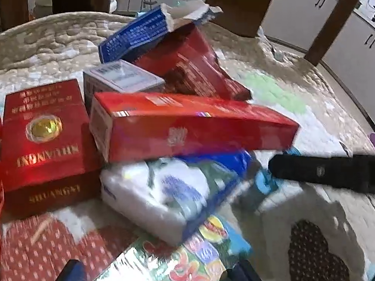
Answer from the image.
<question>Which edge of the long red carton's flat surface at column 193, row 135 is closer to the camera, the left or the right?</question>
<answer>Left</answer>
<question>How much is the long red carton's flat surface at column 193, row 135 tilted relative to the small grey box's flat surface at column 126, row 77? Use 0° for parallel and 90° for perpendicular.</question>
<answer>71 degrees</answer>
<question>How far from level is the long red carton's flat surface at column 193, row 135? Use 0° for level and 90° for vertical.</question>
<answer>65 degrees</answer>
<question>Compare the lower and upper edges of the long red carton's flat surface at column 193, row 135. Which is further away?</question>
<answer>Lower</answer>
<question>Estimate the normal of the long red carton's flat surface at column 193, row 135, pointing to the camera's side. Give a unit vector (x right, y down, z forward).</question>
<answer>(0.50, 0.39, -0.77)</answer>
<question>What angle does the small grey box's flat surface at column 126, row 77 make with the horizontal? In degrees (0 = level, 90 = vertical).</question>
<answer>6 degrees</answer>
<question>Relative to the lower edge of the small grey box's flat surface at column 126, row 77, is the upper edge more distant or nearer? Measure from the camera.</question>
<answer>More distant</answer>
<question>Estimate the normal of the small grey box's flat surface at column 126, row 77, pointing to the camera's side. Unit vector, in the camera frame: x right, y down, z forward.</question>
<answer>(0.22, -0.74, -0.64)</answer>
